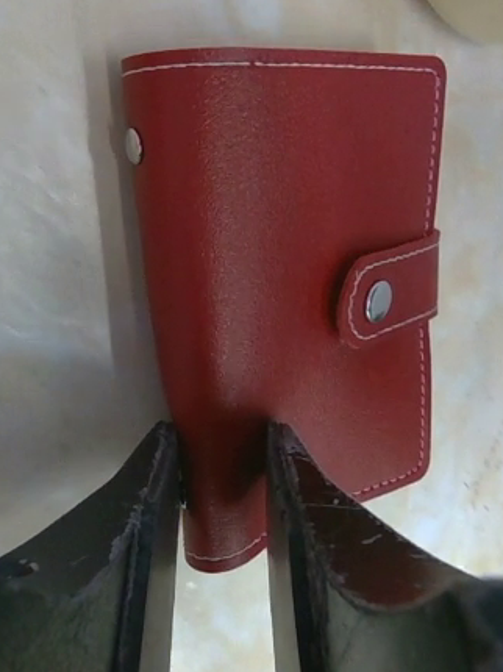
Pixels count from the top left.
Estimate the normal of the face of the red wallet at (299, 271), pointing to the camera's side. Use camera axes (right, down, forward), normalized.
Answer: x=0.58, y=0.19, z=-0.79
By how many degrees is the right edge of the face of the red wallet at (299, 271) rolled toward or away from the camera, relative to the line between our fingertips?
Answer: 33° away from the camera.
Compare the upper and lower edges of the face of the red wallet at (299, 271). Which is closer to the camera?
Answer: The upper edge.
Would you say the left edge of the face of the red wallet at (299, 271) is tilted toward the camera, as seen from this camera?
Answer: Yes.
